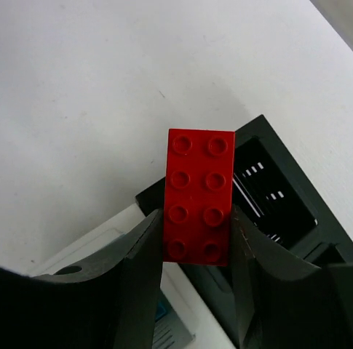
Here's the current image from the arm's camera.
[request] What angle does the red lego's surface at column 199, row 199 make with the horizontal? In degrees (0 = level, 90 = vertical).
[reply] 19 deg
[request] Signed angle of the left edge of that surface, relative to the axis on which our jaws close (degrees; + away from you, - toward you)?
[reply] 4
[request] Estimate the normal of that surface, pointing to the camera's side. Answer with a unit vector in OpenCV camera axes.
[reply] x=-0.19, y=-0.10, z=-0.98
